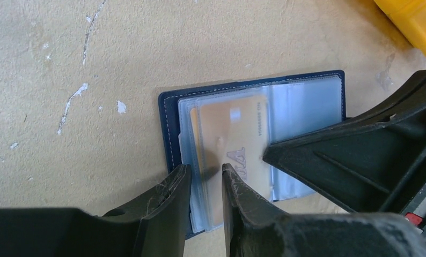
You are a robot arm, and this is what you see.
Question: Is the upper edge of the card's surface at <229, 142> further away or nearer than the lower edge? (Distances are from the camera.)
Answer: Nearer.

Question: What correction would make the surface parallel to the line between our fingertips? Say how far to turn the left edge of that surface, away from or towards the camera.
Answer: Turn it away from the camera by 25°.

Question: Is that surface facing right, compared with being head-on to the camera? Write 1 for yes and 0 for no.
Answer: 1

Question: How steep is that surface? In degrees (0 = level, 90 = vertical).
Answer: 3°.

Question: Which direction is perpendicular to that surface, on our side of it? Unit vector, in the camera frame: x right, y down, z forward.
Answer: (0.41, 0.12, -0.90)

